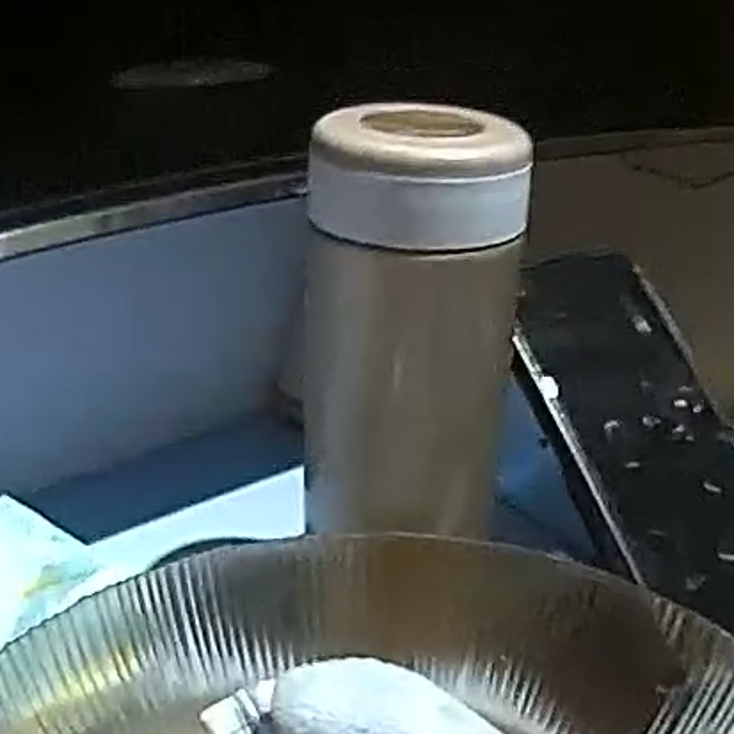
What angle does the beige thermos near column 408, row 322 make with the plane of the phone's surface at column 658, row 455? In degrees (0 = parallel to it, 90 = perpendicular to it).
59°
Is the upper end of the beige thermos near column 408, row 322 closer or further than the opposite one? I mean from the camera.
closer
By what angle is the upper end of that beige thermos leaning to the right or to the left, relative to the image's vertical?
right by 3°
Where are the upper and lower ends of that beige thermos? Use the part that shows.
column 419, row 103 and column 397, row 541
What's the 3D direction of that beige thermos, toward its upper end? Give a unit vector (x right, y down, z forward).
(0.02, -0.88, -0.48)
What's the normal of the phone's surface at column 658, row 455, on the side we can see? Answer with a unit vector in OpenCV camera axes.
(0.33, -0.55, -0.77)
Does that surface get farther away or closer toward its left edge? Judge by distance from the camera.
closer
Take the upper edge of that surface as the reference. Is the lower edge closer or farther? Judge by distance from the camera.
closer
